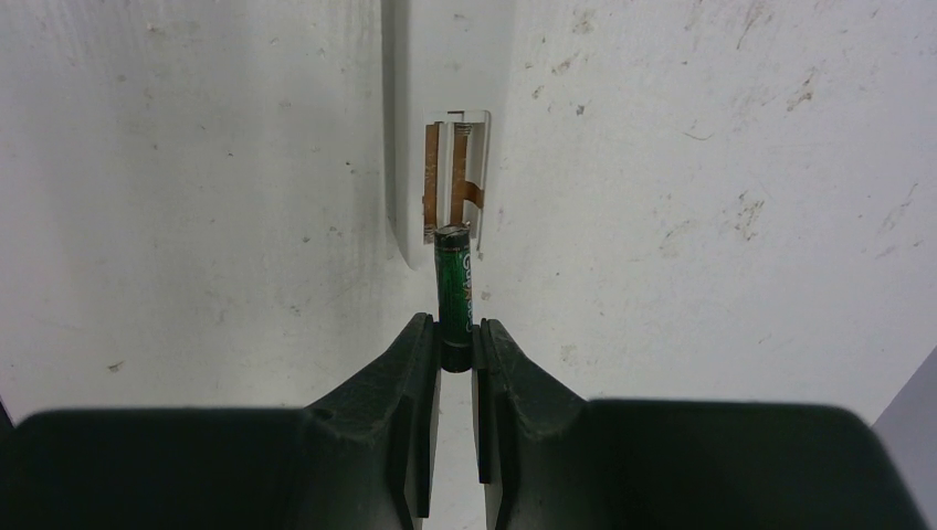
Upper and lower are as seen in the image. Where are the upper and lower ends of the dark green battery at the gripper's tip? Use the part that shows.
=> (450, 224) and (457, 371)
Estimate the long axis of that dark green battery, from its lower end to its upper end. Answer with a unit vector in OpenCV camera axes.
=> [-0.03, -0.96, -0.29]
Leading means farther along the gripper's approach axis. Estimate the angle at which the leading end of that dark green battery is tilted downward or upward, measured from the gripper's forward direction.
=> up by 57°
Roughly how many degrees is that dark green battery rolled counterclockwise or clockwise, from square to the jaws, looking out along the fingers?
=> CCW by 2°
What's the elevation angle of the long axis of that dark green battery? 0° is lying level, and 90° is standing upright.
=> 16°
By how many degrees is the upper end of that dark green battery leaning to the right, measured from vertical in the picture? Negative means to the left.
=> -2
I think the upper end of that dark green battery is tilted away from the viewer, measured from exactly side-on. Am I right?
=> no
